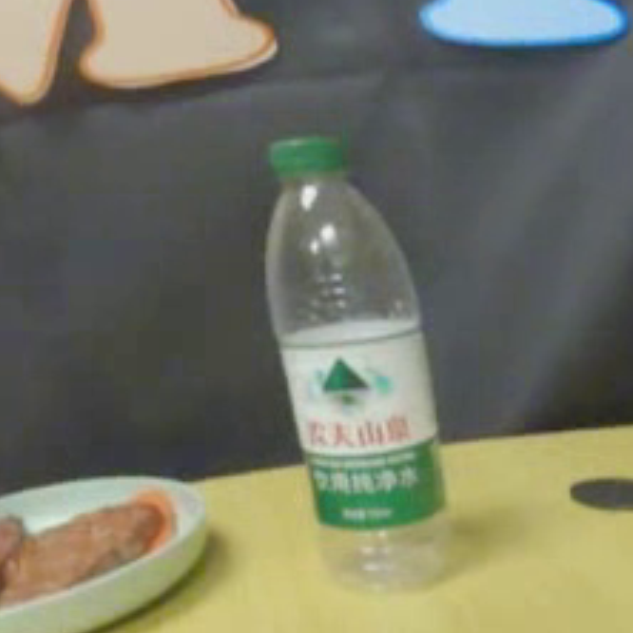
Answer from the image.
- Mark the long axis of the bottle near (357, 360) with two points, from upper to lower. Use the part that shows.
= (303, 138) and (396, 587)
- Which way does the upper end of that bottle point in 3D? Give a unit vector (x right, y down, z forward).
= [-0.17, -0.98, 0.04]
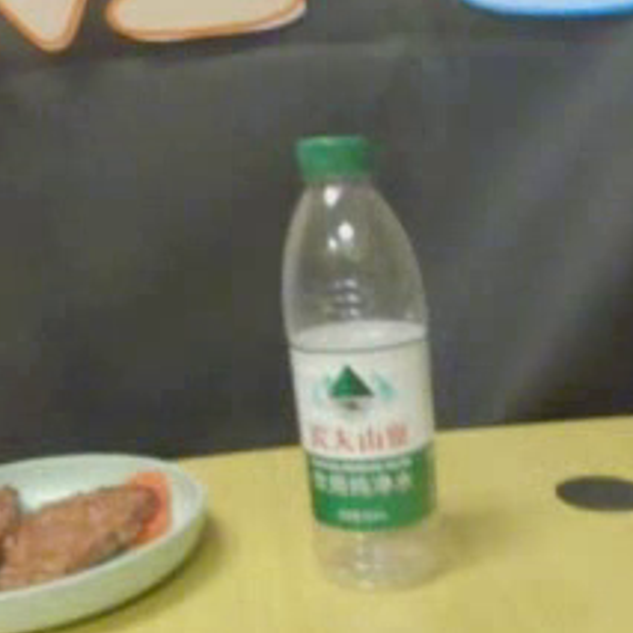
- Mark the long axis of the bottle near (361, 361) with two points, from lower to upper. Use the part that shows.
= (377, 588) and (336, 136)
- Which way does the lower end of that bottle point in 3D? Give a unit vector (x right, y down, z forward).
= [0.08, 1.00, 0.03]
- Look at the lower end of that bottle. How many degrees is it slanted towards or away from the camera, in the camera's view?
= Away by 5°.
